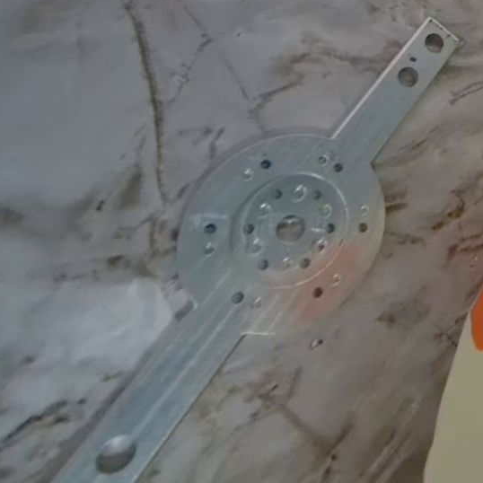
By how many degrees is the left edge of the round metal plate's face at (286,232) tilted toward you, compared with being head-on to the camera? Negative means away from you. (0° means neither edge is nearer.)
11
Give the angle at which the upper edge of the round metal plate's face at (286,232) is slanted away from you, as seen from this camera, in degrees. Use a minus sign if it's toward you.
4
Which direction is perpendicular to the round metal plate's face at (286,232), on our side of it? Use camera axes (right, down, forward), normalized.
(0.15, -0.05, -0.99)
